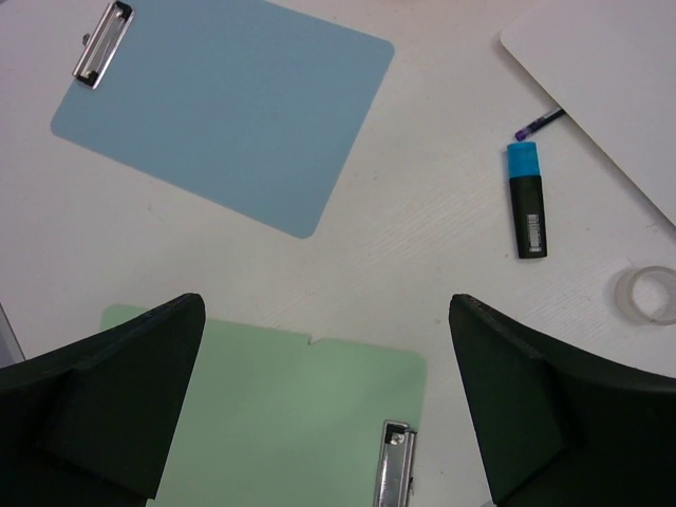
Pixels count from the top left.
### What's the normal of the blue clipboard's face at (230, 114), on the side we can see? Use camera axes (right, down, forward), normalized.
x=-0.10, y=-0.16, z=-0.98

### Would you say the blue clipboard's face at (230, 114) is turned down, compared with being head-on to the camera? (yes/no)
no

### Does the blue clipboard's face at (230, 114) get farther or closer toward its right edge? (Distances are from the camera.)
closer

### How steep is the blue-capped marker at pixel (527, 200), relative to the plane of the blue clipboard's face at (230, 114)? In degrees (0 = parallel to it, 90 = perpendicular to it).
2°

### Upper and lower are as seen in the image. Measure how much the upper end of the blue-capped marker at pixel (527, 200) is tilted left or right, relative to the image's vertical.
left by 6°

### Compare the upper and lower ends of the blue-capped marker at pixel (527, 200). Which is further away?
the upper end

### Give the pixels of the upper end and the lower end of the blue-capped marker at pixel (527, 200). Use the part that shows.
(520, 142) and (533, 257)

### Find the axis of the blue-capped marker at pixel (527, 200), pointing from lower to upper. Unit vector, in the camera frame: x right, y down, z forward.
x=-0.05, y=-0.99, z=0.13

